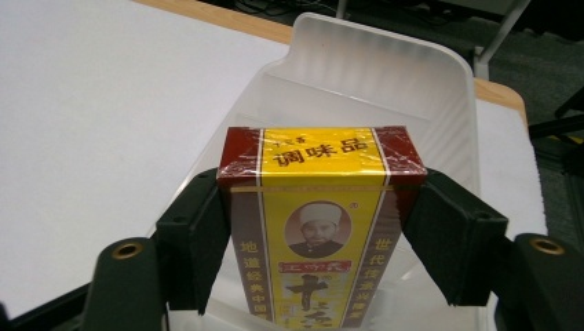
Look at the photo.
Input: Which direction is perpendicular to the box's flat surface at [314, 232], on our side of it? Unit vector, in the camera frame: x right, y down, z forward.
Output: x=0.01, y=0.60, z=-0.80
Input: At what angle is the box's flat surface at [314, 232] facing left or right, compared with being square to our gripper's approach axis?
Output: 0°.
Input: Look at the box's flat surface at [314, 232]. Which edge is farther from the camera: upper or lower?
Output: Lower.
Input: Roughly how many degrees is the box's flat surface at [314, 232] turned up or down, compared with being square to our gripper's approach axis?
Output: 19° down.
